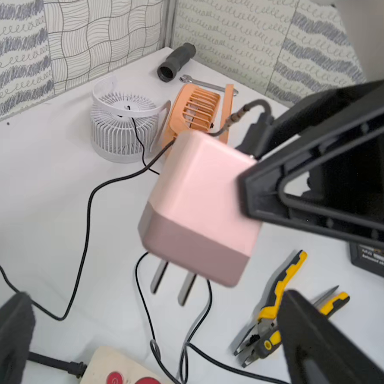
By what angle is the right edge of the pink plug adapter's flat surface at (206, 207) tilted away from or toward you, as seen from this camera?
Away by 18 degrees.
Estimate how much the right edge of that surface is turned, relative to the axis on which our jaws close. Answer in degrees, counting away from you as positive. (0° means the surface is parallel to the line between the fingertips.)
8
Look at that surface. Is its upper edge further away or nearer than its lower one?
Nearer.
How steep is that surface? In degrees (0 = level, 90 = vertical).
49 degrees.
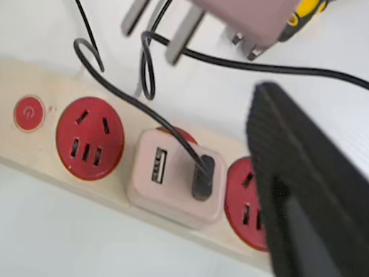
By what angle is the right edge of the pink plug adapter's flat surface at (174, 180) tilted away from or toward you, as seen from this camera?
Away by 9 degrees.
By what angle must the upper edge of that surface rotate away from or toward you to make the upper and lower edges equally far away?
Turn it toward me by 4 degrees.
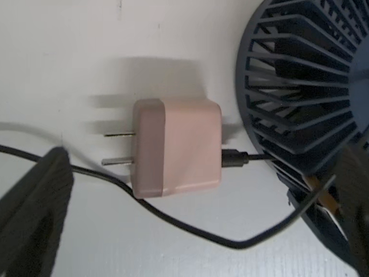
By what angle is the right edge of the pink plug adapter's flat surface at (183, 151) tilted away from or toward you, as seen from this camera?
Away by 17 degrees.
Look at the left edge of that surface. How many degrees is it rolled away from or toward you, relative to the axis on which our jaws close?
Toward by 20 degrees.
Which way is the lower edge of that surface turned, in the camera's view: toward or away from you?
Away.
